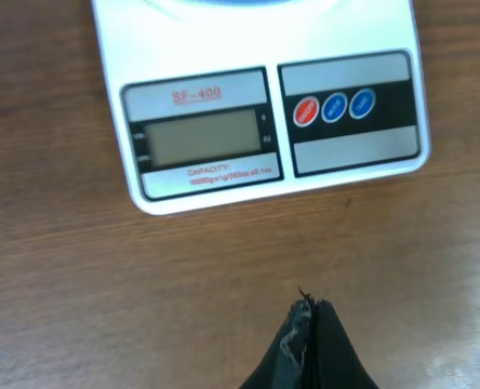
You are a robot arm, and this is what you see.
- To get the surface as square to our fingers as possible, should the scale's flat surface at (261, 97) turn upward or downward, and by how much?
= Turn it 21 degrees downward.
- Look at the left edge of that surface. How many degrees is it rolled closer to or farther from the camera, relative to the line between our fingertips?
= 8 degrees closer to the camera.
